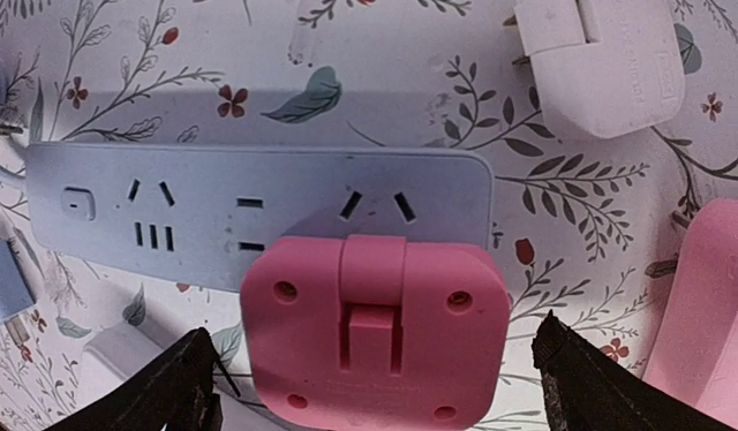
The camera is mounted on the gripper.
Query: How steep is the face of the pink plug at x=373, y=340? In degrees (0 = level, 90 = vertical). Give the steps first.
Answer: Normal (right, down, forward): [-0.12, 0.28, -0.95]
Up: [-0.13, 0.23, -0.96]
Result: 3°
